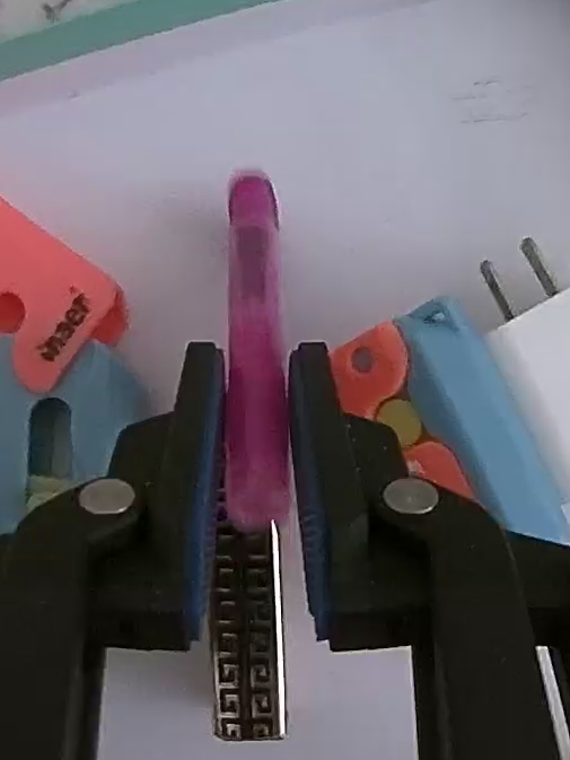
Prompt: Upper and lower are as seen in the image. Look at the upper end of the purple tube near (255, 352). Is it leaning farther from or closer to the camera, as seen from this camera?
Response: Farther.

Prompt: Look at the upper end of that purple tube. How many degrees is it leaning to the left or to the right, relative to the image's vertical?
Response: 1° left.

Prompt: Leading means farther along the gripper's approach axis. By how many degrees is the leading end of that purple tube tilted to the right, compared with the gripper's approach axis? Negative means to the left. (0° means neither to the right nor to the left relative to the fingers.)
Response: 0

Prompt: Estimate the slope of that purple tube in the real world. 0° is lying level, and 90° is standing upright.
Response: 31°.

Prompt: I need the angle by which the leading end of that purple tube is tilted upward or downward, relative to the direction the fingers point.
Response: 21° up.

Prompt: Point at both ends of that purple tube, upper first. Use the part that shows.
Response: (253, 172) and (258, 531)

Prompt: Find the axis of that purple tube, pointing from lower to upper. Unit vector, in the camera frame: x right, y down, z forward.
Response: (-0.04, -0.79, 0.62)

